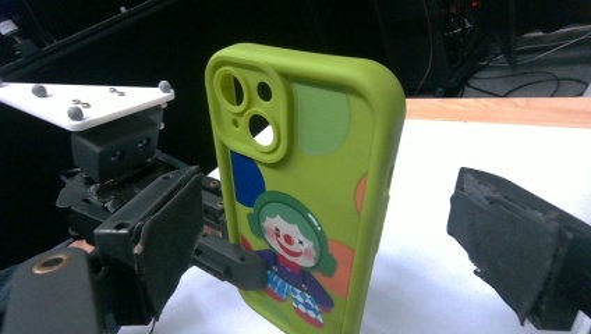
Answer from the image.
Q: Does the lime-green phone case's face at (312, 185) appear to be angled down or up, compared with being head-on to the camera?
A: down
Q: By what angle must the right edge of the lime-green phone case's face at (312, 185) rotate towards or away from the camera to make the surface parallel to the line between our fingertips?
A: turn it 36° away from the camera
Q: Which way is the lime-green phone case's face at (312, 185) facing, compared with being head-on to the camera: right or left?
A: left
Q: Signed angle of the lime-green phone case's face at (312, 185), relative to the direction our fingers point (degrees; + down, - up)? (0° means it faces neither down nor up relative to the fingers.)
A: 13
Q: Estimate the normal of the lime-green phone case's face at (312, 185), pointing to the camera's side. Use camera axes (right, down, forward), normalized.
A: x=-0.58, y=0.41, z=-0.70
